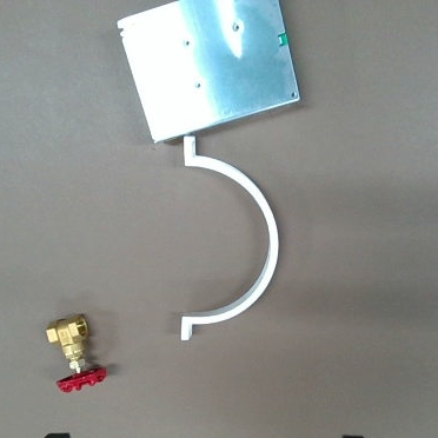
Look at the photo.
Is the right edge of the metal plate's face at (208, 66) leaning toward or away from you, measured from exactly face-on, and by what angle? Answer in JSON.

{"direction": "toward", "degrees": 4}

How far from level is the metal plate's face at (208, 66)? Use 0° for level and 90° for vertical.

0°

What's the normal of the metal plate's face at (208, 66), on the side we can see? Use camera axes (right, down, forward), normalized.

(-0.06, 0.15, -0.99)

